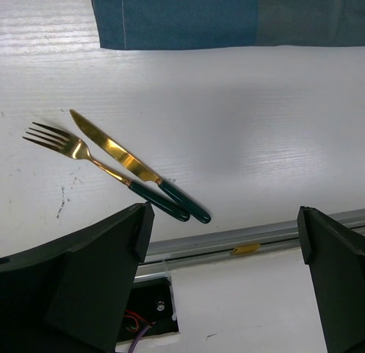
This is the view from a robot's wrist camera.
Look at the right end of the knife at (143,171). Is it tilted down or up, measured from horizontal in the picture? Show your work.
Ends: right (210,220); left (66,114)
Result: down
